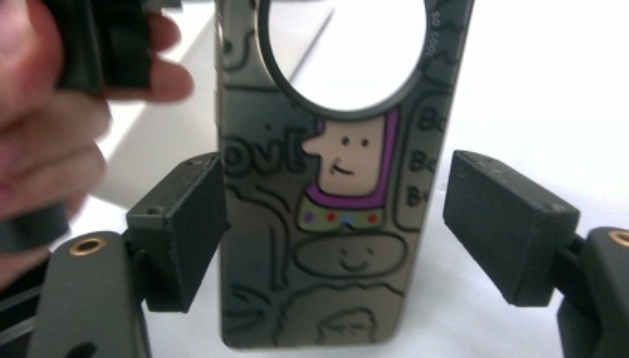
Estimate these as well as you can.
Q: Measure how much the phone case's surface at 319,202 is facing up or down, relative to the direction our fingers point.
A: 1 degree down
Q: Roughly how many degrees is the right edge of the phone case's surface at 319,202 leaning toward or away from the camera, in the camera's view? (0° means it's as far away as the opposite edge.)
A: 6 degrees away
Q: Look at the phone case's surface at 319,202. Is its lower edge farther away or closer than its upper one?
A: farther away
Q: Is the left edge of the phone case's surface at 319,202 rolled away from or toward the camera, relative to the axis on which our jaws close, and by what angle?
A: 4 degrees toward
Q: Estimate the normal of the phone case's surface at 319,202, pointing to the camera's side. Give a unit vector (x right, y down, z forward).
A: (0.09, 0.33, -0.94)
